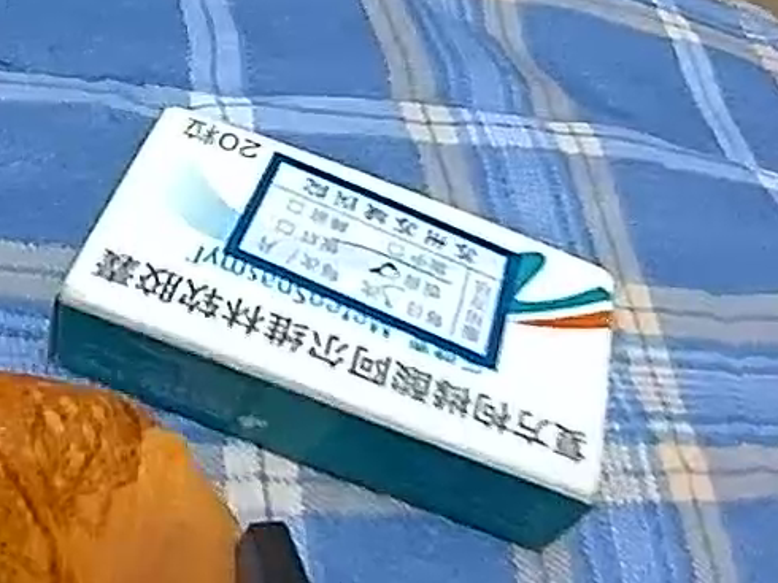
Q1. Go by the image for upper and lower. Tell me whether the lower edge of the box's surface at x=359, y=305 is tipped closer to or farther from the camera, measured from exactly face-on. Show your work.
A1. Normal (right, down, forward): [0.31, -0.61, -0.73]
Result: closer

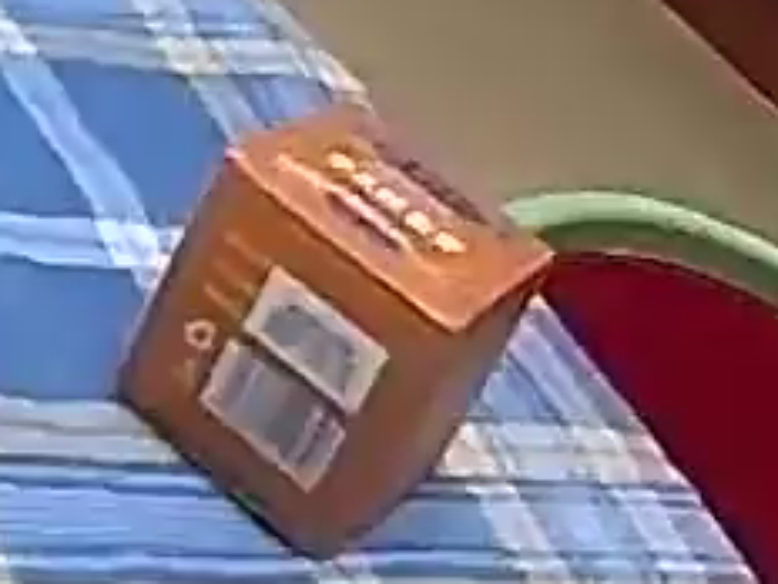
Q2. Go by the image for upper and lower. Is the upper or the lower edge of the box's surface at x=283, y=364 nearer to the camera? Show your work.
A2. Normal (right, down, forward): [-0.36, 0.23, -0.90]
Result: upper

